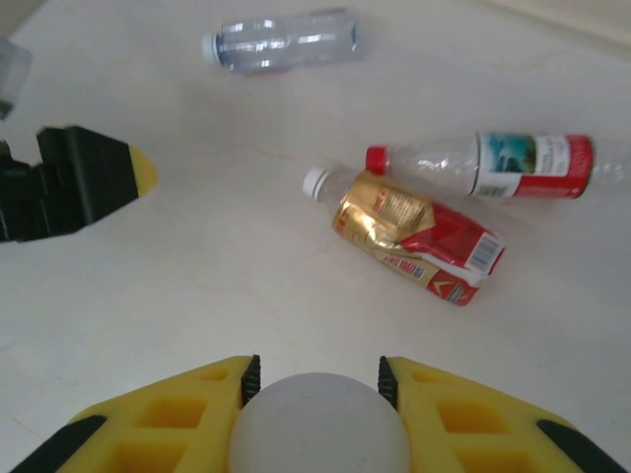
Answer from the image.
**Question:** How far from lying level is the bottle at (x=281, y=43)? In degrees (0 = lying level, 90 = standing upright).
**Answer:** 2°.

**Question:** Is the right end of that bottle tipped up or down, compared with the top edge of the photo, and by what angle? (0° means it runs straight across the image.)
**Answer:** 7° up.

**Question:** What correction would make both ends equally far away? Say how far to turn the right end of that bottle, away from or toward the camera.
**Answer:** Turn it 4° away from the camera.

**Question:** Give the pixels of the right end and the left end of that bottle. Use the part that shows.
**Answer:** (x=359, y=33) and (x=203, y=54)

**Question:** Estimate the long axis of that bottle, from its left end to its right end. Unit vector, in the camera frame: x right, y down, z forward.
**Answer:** [0.99, -0.11, -0.04]

